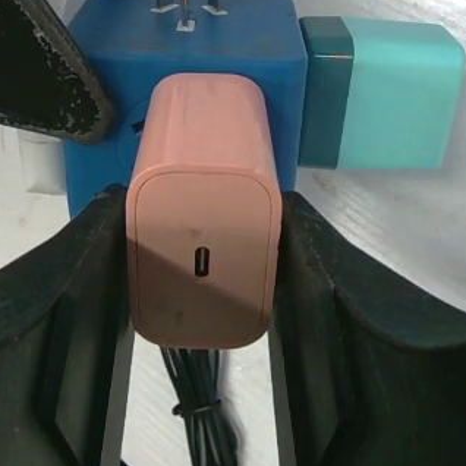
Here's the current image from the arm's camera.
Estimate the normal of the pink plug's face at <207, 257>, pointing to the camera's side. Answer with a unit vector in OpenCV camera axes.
[0.02, 0.47, -0.88]

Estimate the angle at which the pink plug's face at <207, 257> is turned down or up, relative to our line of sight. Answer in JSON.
{"direction": "down", "degrees": 30}

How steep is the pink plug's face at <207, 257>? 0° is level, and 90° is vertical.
31°

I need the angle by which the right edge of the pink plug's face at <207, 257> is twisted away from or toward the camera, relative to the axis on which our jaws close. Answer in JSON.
{"direction": "none", "degrees": 0}

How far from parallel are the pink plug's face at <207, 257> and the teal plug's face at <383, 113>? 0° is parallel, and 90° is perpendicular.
9°

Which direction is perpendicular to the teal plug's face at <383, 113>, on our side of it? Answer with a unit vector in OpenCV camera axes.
[0.06, 0.59, -0.80]

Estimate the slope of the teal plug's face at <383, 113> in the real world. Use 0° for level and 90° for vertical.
38°

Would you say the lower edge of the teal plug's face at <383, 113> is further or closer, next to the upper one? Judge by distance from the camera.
further

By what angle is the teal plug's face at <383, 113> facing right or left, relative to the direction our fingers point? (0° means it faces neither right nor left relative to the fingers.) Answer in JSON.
{"direction": "right", "degrees": 2}

